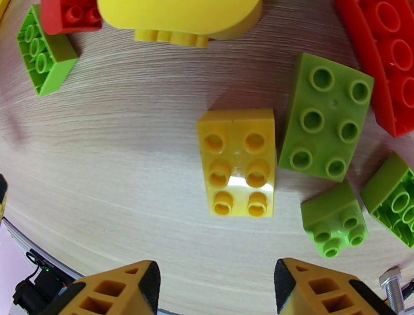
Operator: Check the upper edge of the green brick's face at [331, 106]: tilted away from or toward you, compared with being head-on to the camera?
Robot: Toward.
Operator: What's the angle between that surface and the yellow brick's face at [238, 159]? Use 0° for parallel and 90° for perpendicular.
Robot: 3 deg.
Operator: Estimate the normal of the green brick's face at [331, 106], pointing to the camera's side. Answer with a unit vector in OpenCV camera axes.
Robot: x=-0.29, y=0.42, z=-0.86
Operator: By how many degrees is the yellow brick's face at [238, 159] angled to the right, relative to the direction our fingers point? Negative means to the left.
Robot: -12
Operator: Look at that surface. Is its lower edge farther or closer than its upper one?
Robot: Farther.
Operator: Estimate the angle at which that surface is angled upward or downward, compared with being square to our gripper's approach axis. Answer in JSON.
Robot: {"direction": "none", "degrees": 0}
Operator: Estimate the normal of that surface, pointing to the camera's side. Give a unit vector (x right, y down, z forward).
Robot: x=-0.24, y=0.42, z=-0.87
